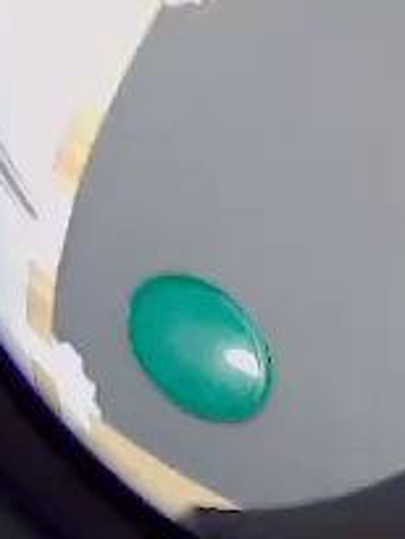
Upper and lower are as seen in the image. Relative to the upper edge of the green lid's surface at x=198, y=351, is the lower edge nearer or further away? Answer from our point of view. Nearer.
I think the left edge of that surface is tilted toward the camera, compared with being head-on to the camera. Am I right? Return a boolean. False
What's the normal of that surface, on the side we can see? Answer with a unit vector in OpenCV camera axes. (-0.35, -0.46, -0.81)
